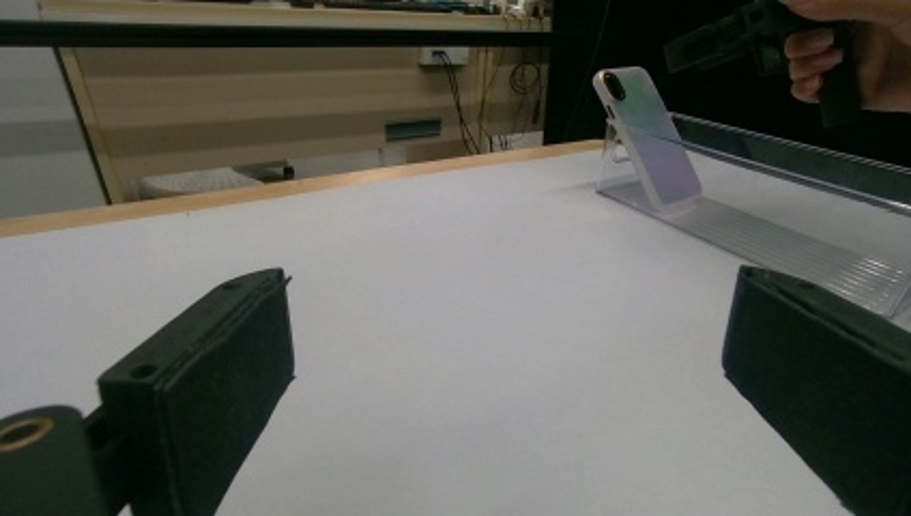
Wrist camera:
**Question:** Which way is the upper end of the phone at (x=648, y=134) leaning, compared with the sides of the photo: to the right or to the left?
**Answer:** to the left

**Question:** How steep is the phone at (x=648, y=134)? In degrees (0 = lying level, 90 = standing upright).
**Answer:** 38°

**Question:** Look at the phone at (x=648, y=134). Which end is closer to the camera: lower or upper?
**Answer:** the lower end

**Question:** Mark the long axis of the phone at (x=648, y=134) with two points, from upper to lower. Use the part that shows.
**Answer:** (x=613, y=62) and (x=683, y=205)

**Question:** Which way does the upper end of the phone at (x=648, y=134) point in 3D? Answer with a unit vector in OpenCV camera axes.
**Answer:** x=-0.26, y=-0.91, z=0.34

